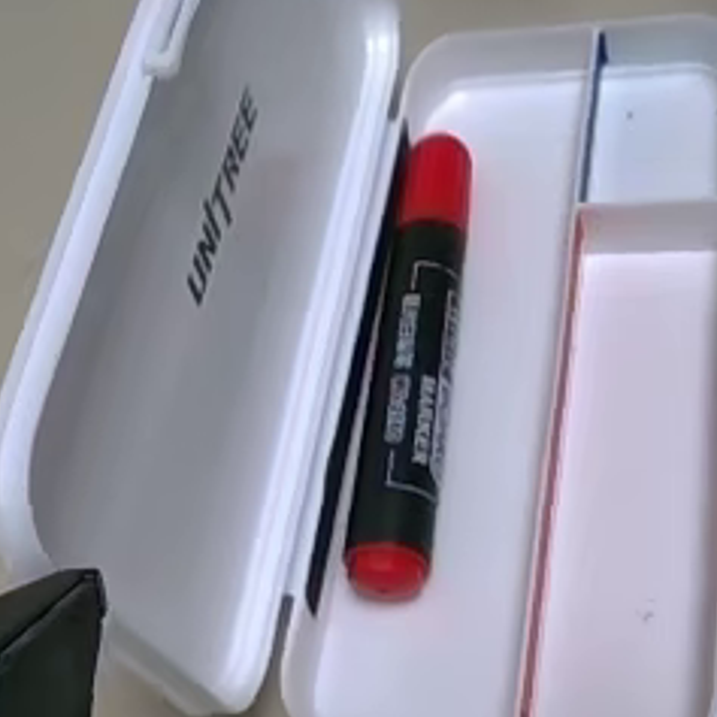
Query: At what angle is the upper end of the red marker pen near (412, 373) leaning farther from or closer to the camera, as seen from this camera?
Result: 37° farther.
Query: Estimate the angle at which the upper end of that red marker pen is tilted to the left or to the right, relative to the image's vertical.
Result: 7° right.
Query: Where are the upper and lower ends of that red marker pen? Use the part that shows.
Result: (443, 134) and (382, 599)
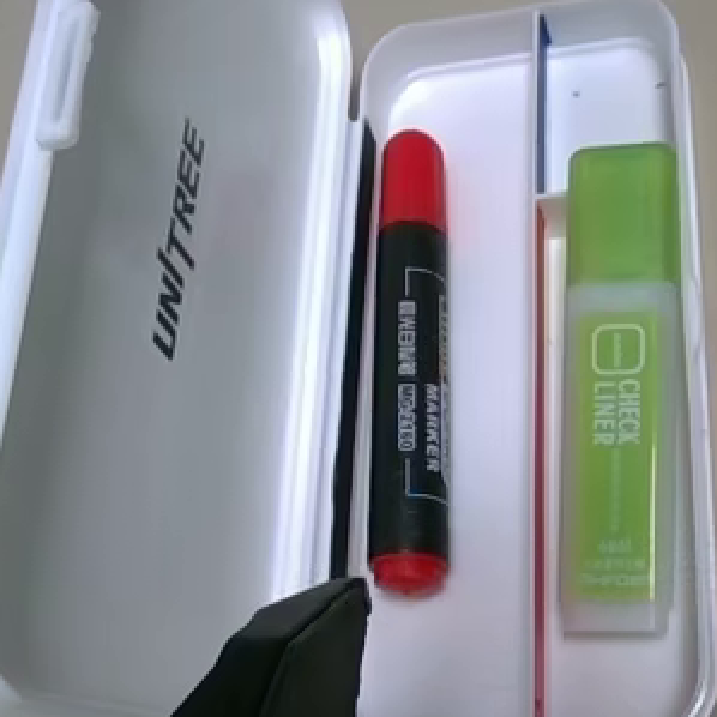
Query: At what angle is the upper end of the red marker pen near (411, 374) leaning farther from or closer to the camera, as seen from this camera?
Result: 31° farther.
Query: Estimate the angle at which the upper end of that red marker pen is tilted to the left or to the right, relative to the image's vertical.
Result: 0°.
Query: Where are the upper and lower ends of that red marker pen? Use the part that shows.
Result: (412, 132) and (410, 595)
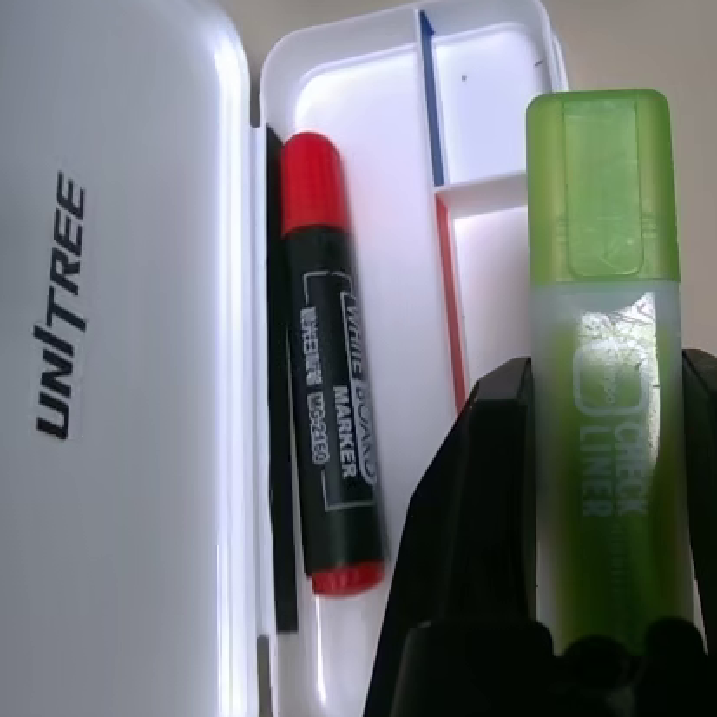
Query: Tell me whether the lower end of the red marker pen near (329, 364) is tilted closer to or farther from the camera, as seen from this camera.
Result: Closer.
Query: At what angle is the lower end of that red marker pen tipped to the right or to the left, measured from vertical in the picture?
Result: 6° right.
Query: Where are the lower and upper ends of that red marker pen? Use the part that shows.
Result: (354, 594) and (305, 132)
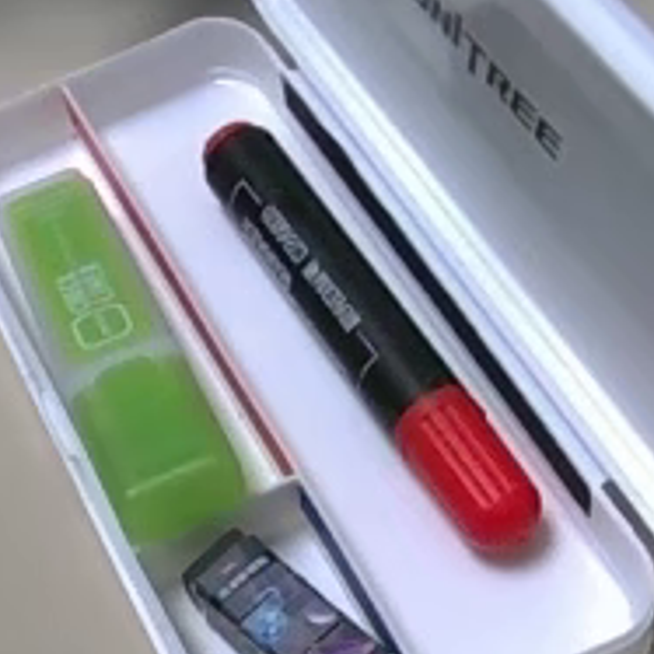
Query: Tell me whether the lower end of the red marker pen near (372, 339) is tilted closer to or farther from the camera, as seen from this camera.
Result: Closer.
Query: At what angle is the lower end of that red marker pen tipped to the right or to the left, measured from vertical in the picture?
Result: 36° right.
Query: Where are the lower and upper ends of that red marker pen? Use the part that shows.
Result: (519, 543) and (221, 129)
